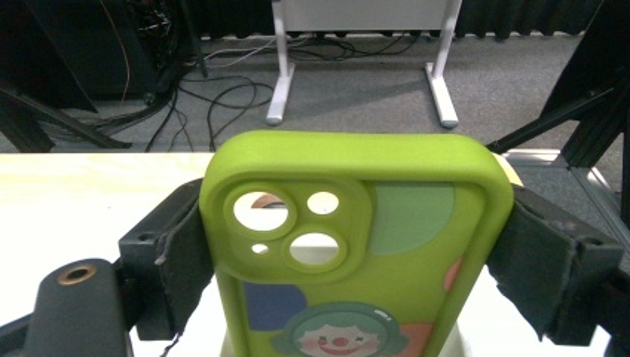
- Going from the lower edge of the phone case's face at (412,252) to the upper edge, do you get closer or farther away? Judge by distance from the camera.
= closer
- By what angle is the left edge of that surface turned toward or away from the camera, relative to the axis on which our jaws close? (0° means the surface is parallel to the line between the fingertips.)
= 1° toward
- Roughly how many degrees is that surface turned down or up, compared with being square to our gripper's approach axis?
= 13° down
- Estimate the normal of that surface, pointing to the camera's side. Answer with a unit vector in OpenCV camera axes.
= (0.02, 0.51, -0.86)
